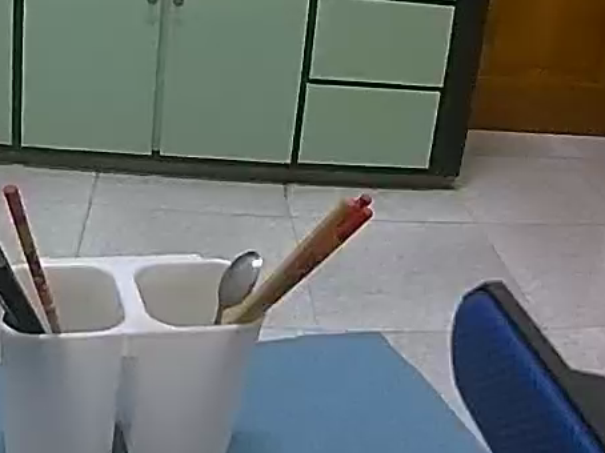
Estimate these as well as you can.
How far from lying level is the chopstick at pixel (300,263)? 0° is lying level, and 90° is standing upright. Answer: 56 degrees
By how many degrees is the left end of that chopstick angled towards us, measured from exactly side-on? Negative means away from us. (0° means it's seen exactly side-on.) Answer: -35
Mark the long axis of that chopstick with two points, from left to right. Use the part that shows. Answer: (229,328) and (369,196)
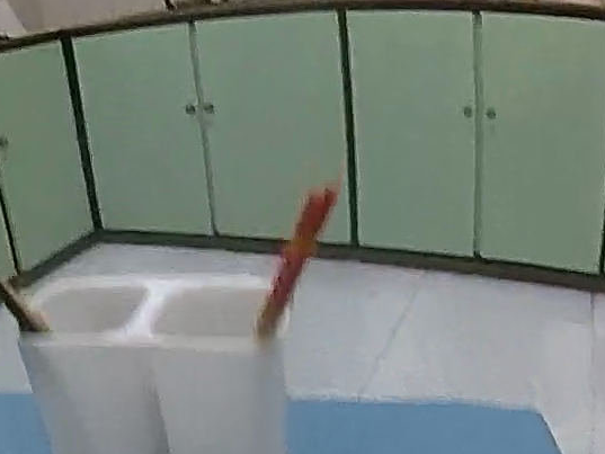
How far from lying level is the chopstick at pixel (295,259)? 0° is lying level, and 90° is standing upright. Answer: 59 degrees
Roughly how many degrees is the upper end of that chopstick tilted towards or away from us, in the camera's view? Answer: towards by 44 degrees
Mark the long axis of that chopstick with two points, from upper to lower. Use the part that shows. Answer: (330,179) and (259,339)
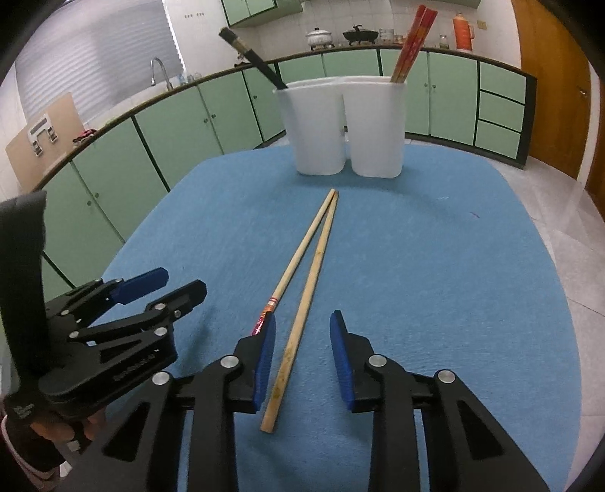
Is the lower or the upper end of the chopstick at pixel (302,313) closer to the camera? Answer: lower
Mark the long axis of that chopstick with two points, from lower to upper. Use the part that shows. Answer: (264,432) and (336,191)
